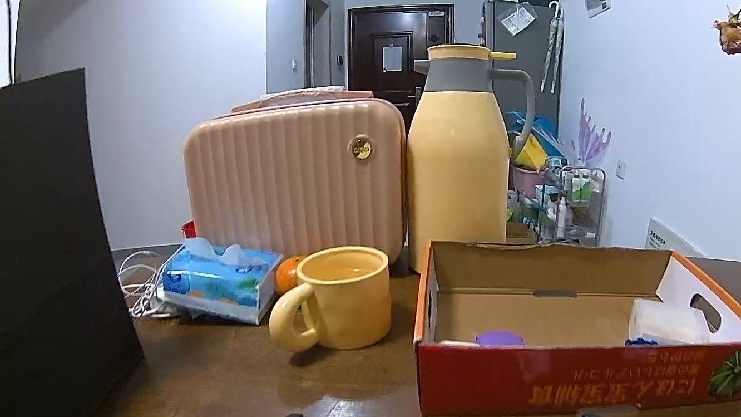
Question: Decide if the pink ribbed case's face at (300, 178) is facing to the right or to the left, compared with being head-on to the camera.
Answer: to the left

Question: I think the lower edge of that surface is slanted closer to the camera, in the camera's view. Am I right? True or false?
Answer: false

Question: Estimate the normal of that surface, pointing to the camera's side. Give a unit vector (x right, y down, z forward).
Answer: [-0.12, 0.24, -0.96]

